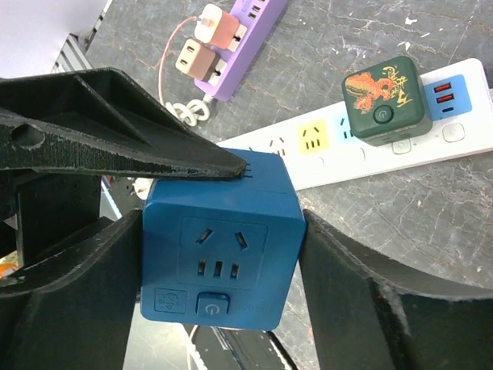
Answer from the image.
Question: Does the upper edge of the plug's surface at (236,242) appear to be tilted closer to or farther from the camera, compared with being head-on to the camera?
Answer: closer

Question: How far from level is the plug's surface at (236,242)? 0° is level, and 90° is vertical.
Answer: 43°

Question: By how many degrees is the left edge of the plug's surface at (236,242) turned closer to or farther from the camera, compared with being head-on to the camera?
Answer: closer by 1°

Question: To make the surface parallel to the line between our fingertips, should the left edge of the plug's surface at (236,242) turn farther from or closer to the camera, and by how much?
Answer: turn it closer to the camera by 1°

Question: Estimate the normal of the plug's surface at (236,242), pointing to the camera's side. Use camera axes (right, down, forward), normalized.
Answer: [0.05, 0.39, -0.92]

